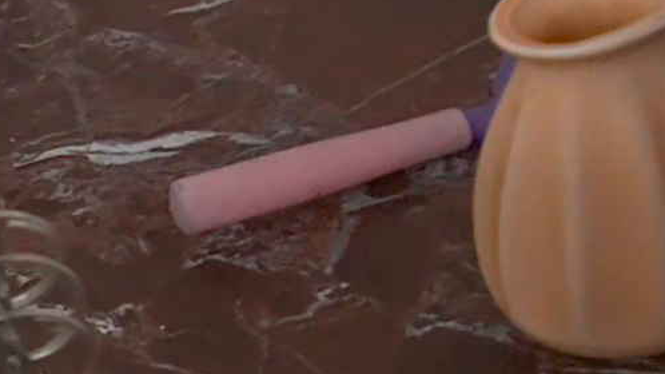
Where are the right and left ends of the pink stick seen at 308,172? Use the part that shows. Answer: 470,124 and 171,212
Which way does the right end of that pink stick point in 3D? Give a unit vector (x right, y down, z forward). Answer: x=0.91, y=-0.28, z=0.30
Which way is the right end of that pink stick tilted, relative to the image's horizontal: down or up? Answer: up
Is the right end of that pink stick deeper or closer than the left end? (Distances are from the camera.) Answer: deeper
